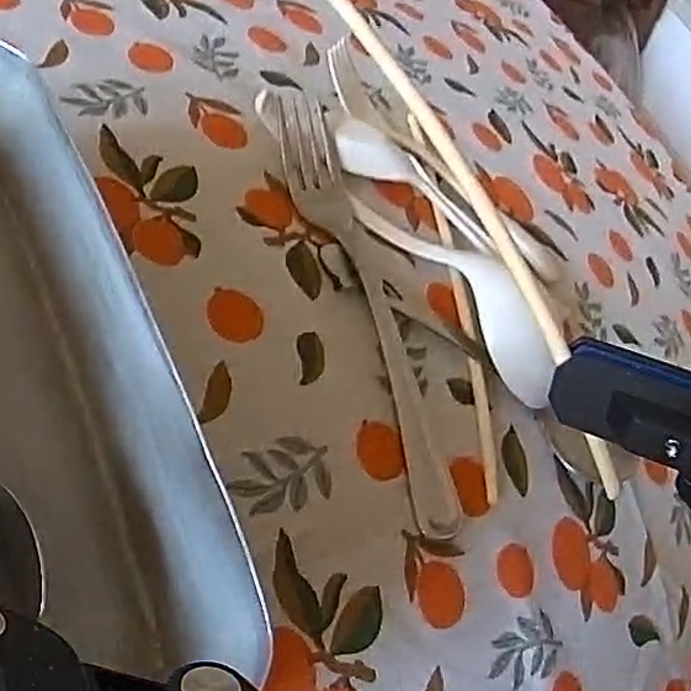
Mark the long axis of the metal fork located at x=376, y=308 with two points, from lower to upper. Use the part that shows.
x=446, y=539 and x=274, y=87

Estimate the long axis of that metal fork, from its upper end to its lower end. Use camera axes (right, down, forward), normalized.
(0.33, 0.85, -0.40)

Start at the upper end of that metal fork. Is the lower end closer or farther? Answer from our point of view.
Closer.

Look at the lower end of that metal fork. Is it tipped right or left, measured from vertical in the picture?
Right.

